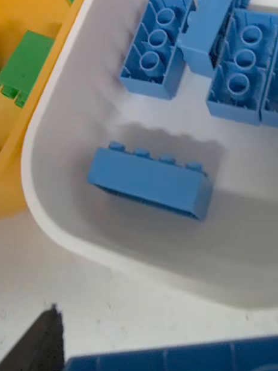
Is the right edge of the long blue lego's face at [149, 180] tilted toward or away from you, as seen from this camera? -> Toward me.
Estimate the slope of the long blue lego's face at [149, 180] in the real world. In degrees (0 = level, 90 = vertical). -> 1 degree.
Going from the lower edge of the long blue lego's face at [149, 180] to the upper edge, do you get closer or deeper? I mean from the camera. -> Deeper.
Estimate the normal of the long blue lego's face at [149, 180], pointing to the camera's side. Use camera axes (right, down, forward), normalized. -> (-0.35, -0.23, -0.91)
